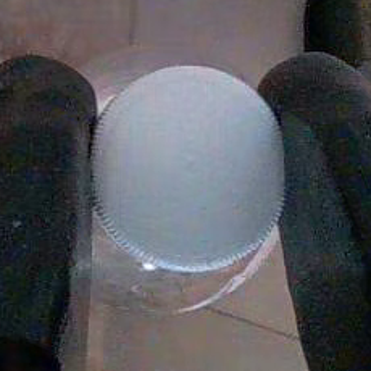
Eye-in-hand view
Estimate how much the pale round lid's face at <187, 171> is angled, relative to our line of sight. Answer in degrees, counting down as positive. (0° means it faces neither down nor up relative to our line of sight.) -7
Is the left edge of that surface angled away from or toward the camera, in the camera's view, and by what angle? toward by 5 degrees
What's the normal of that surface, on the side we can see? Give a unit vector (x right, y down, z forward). (0.08, -0.11, -0.99)
